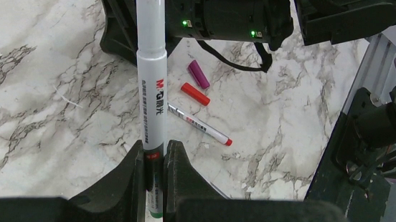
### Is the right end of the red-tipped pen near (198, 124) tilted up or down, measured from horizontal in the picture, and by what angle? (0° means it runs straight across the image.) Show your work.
Ends: right (231, 143); left (166, 105)
Result: Down by 31 degrees

